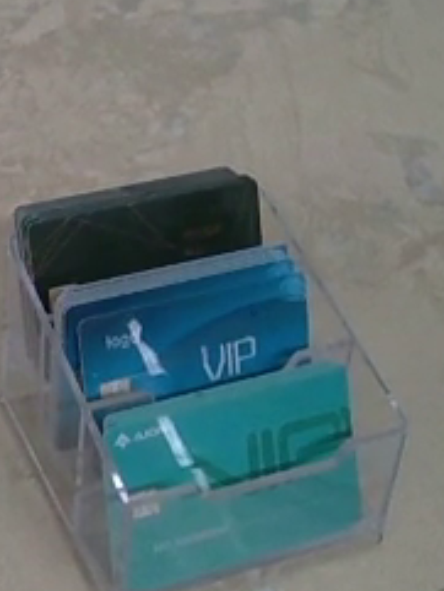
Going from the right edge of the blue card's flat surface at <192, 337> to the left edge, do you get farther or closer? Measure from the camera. Closer
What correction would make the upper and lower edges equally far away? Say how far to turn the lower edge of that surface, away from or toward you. Turn it toward me by 7 degrees
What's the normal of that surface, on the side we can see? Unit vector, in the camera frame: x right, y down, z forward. x=0.57, y=0.07, z=-0.82
